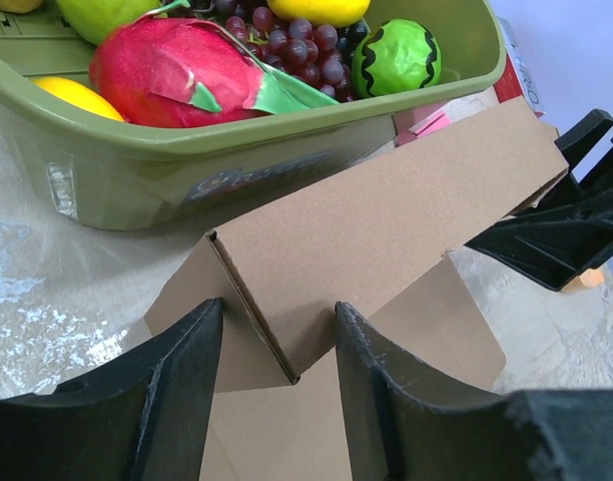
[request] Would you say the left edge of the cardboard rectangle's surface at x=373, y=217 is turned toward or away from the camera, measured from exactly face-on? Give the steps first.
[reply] Normal (right, down, forward): [0.46, -0.34, -0.82]
Result: toward the camera
